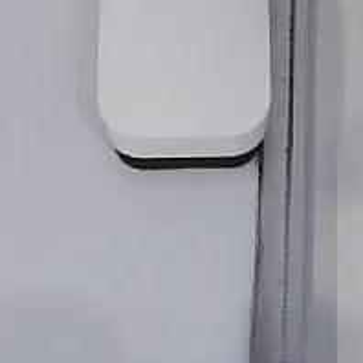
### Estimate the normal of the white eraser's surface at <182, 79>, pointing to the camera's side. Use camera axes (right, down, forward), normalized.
[-0.10, -0.57, -0.82]

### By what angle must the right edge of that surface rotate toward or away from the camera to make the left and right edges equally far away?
turn it 7° away from the camera

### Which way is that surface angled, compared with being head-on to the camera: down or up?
up

